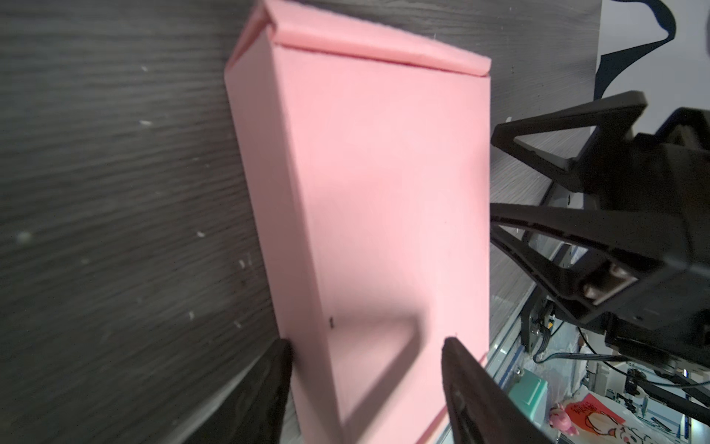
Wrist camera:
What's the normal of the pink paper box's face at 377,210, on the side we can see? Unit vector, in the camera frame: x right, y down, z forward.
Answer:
(0.60, 0.14, -0.79)
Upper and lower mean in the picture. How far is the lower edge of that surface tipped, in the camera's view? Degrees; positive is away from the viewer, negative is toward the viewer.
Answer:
8
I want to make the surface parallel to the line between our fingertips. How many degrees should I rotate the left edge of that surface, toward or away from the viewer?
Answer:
turn it 38° away from the viewer
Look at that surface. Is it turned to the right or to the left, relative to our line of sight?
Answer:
right
